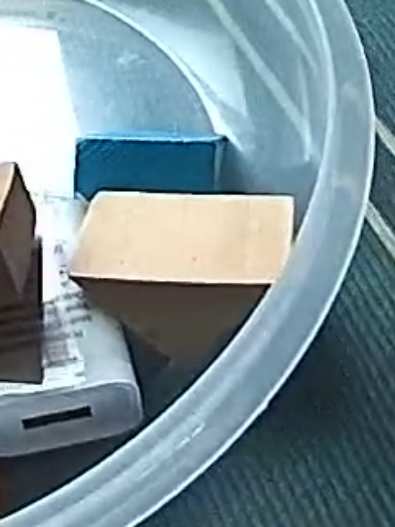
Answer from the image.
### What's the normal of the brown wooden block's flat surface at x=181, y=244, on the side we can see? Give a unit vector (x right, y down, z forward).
(-0.05, -0.76, -0.65)

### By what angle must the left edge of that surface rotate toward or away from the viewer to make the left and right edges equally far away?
turn it 5° toward the viewer

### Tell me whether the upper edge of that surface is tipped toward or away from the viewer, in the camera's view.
away

